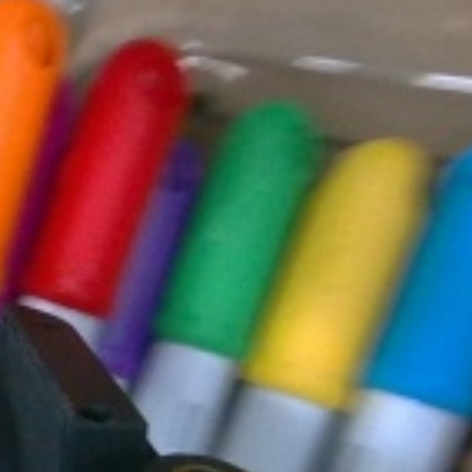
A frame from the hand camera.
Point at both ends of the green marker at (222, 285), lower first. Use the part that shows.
(159, 449) and (290, 104)
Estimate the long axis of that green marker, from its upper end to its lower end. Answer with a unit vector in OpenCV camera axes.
(-0.29, 0.93, -0.24)
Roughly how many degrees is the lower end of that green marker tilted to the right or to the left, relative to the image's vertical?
to the left by 21 deg
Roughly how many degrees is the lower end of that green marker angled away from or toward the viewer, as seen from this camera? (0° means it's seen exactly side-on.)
toward the viewer by 11 deg
